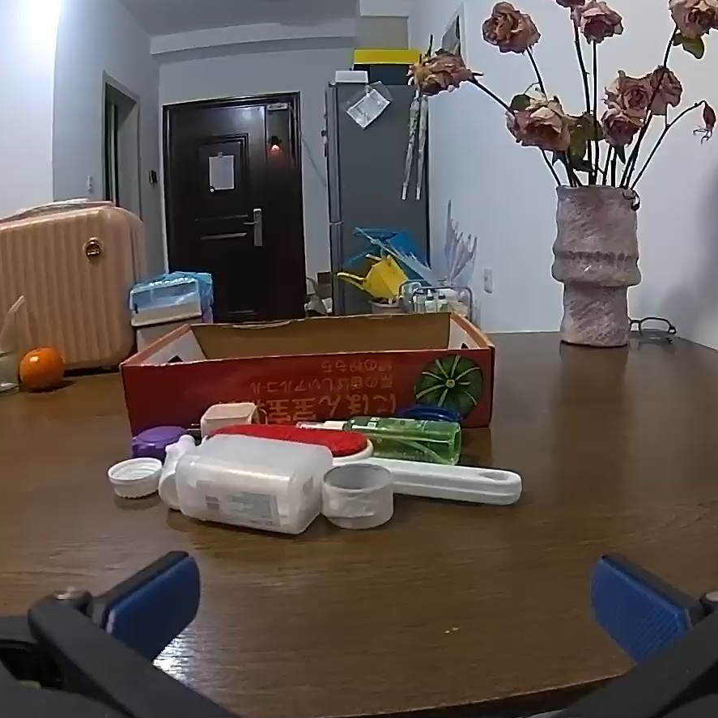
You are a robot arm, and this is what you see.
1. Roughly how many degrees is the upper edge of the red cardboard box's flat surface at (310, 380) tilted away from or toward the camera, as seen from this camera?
Toward by 15°
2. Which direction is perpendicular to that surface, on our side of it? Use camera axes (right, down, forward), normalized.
[-0.01, 0.23, -0.97]
